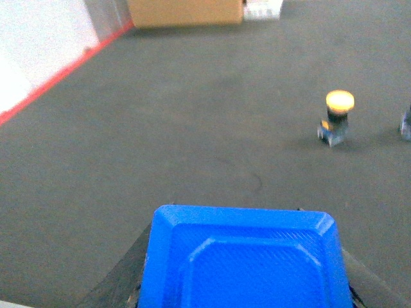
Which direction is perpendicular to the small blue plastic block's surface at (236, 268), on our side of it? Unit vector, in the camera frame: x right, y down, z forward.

(0.00, -0.42, -0.91)

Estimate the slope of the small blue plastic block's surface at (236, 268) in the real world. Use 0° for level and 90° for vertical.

25°.

